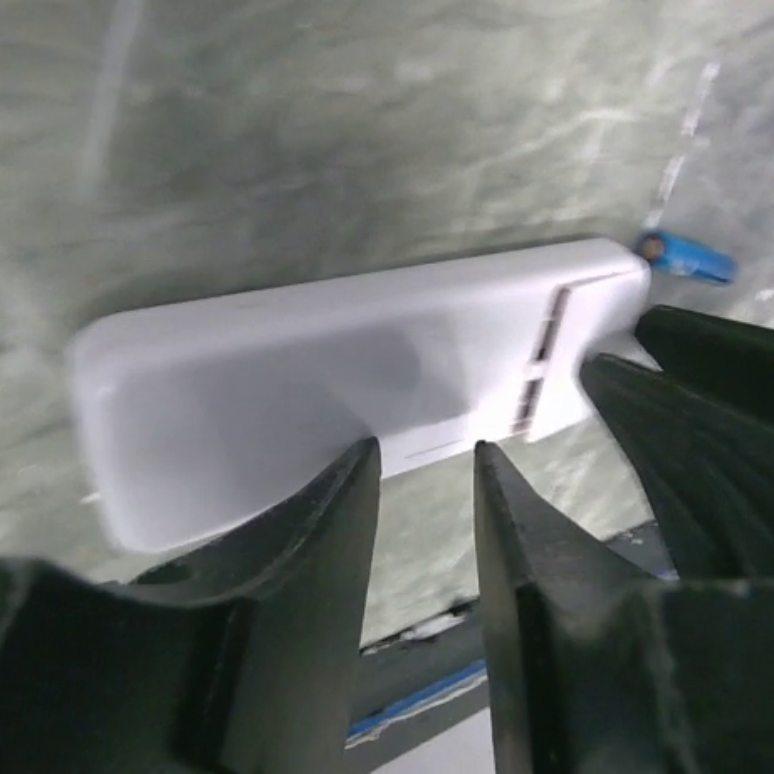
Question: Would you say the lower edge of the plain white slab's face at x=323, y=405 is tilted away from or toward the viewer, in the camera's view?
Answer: Away from the viewer.

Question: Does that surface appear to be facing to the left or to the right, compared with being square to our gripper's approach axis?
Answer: To the right.

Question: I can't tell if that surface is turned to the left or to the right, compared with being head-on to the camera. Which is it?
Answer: To the right.

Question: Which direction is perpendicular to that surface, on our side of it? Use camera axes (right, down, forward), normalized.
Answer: x=0.47, y=0.58, z=-0.66

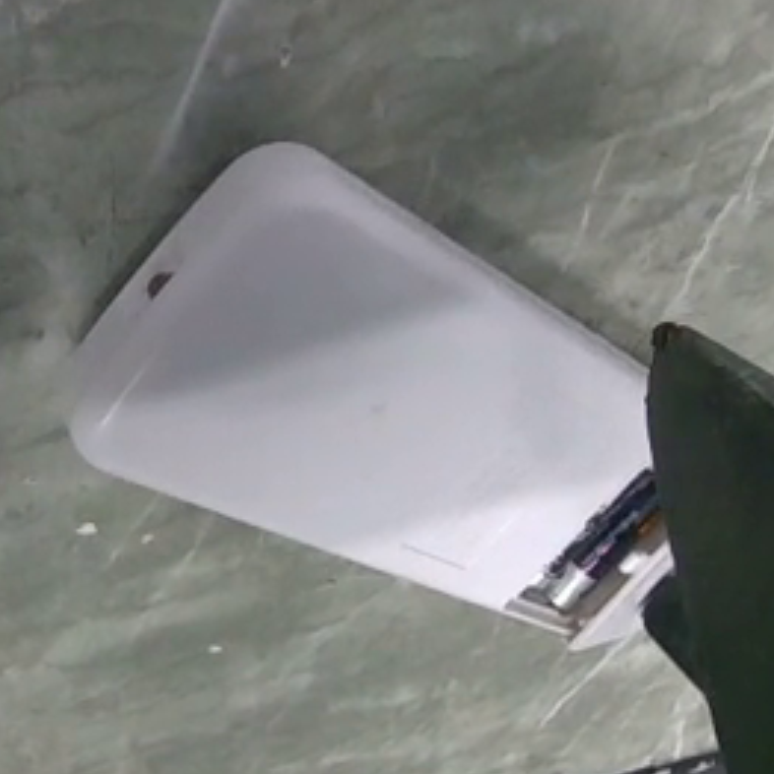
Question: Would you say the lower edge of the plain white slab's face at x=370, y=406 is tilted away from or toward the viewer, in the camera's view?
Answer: Away from the viewer.

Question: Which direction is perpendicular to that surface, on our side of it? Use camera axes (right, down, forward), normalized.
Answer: x=0.40, y=0.60, z=-0.70

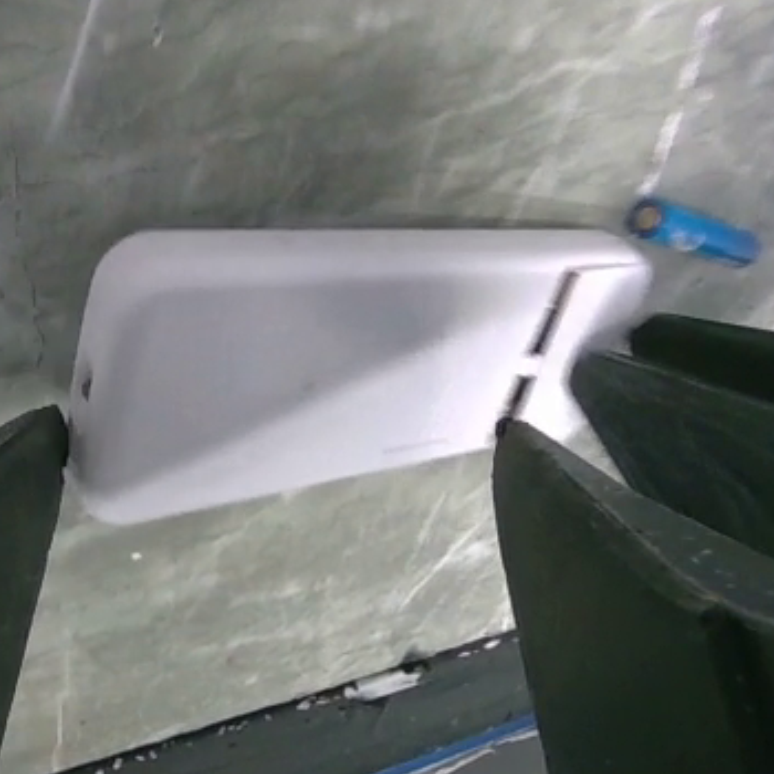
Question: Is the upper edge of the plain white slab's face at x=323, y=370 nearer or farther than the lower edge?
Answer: Nearer.

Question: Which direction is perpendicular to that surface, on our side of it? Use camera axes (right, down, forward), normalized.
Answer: x=0.57, y=0.51, z=-0.65

